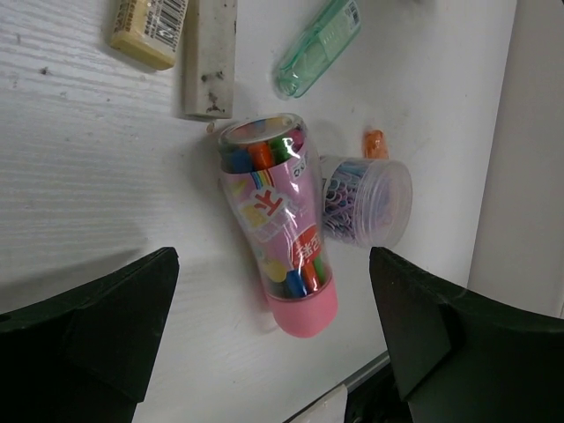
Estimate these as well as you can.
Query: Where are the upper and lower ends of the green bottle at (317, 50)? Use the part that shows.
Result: (360, 6) and (279, 90)
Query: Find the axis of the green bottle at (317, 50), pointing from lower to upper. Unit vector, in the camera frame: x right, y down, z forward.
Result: x=0.59, y=-0.73, z=0.34
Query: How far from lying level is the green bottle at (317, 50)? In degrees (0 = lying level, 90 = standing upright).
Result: 5°
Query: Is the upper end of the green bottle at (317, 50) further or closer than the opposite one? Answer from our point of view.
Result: further
